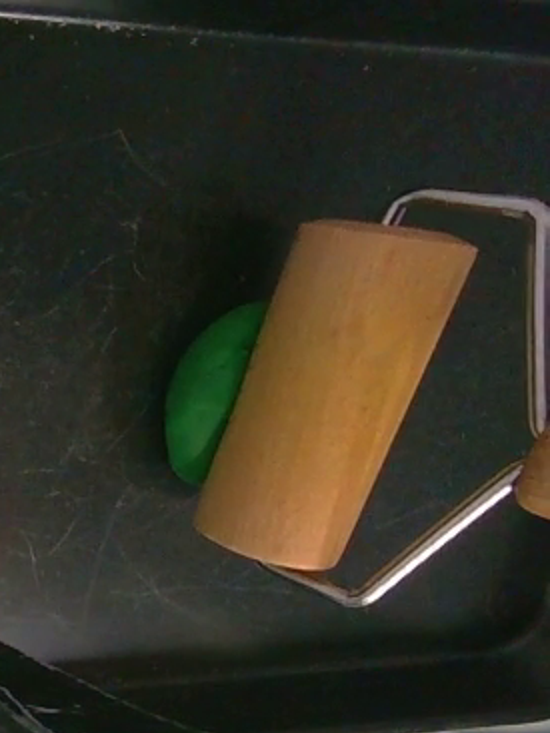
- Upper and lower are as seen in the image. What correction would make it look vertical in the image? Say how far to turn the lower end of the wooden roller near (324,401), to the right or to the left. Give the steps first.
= Ends: lower (264,561); upper (391,226)
Result: turn it 21° to the right
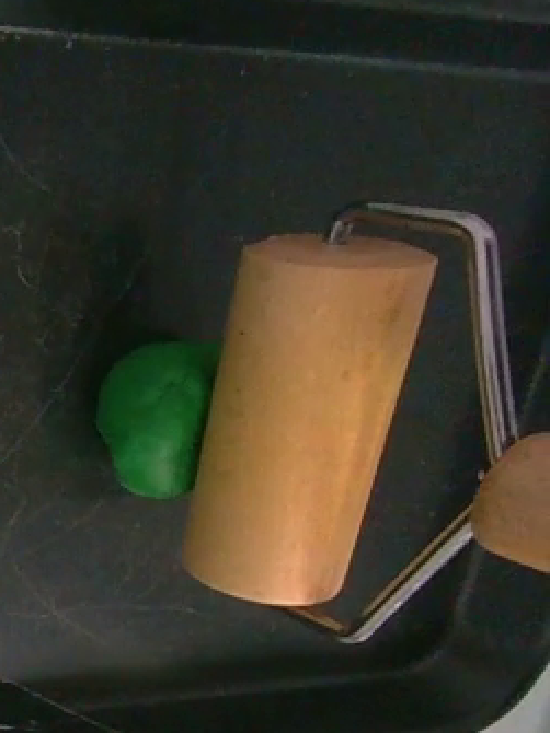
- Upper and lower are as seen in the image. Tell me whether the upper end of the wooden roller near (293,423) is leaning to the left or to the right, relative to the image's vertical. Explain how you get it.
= Ends: upper (335,236); lower (253,600)
Result: to the right
